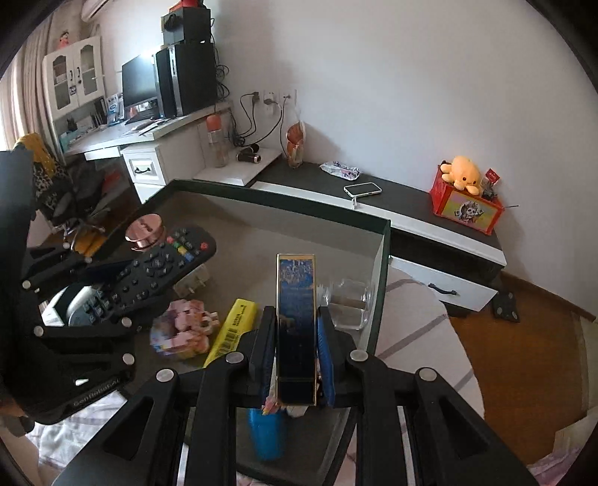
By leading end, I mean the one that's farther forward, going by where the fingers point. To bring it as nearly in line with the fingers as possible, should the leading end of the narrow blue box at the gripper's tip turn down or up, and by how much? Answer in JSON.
{"turn": "down", "degrees": 55}

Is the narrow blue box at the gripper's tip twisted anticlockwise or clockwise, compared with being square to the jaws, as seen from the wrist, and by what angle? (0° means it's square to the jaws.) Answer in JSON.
{"direction": "clockwise", "degrees": 1}

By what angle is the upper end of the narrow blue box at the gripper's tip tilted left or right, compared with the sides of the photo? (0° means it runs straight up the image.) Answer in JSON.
{"direction": "right", "degrees": 1}

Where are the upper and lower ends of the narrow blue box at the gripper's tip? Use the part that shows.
(297, 254) and (296, 407)

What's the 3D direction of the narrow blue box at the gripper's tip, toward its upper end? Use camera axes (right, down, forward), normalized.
x=0.00, y=-0.91, z=0.41

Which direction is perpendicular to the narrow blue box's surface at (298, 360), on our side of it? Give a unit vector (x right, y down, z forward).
x=0.05, y=-0.36, z=-0.93

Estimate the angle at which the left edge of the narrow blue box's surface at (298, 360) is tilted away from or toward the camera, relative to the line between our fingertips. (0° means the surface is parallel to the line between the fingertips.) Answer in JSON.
{"direction": "toward", "degrees": 2}

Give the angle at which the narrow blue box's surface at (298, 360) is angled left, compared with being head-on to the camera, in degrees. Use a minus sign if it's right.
-3

